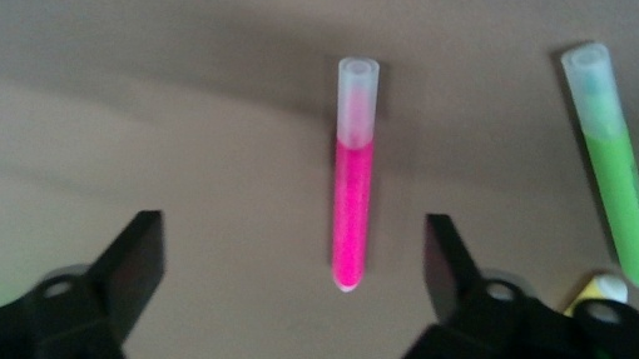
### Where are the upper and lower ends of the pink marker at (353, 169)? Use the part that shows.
(359, 57) and (347, 291)

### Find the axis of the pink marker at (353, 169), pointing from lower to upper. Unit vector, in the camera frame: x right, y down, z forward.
x=0.00, y=-0.74, z=-0.68

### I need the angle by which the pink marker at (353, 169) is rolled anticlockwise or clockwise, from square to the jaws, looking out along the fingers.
2° clockwise

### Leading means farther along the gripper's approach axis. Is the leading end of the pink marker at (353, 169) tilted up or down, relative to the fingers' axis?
Down

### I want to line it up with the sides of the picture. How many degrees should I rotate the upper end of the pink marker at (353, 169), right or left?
Turn it 3° left

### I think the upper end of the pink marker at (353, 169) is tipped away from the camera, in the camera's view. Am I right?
No

